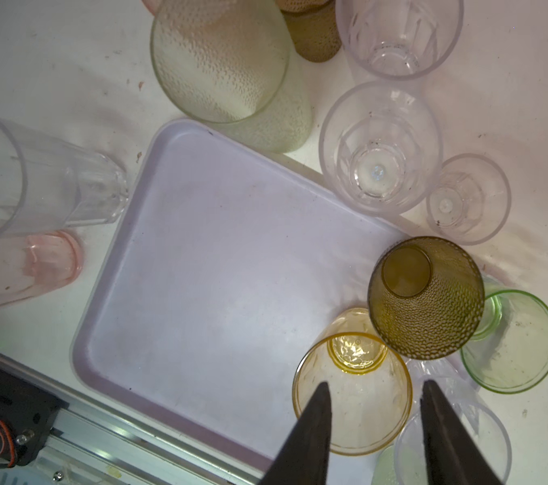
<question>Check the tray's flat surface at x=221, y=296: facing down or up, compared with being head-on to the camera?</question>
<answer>down</answer>
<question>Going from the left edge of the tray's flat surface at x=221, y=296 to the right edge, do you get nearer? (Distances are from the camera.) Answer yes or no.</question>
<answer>yes</answer>
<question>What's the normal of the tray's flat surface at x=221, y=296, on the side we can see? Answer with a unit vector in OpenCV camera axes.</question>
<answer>x=-0.33, y=0.07, z=-0.94</answer>
